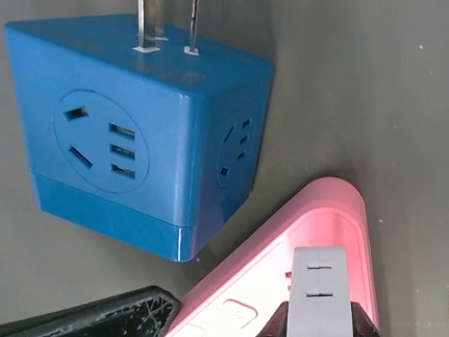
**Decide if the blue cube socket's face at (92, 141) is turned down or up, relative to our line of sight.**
down

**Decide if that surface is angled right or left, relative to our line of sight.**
left

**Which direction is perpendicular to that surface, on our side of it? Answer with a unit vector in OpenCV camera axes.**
[-0.43, 0.35, -0.83]

